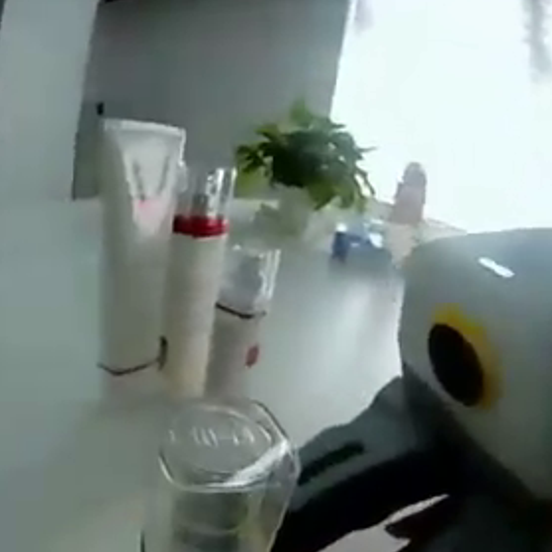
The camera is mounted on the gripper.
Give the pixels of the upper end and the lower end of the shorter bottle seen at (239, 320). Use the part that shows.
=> (256, 243) and (222, 398)
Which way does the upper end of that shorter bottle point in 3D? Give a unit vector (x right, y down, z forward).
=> [0.23, -0.96, -0.16]
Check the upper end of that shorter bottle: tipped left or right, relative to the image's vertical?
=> Right
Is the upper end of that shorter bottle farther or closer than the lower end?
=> Closer
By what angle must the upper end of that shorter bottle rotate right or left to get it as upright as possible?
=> Turn it left by 2 degrees
